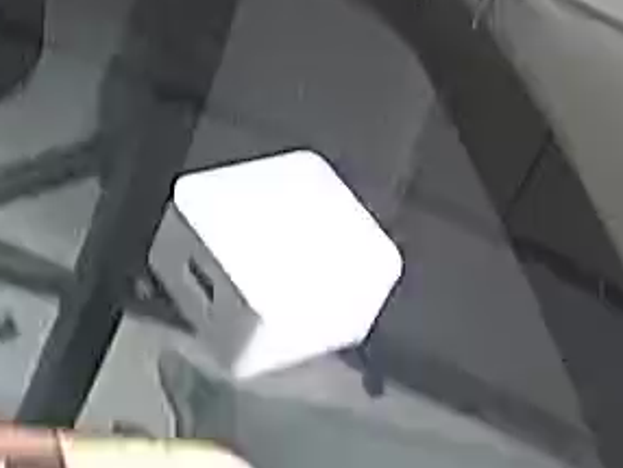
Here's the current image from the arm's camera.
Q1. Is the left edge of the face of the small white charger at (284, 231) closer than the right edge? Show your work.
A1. Normal (right, down, forward): (0.41, -0.70, -0.59)
Result: yep

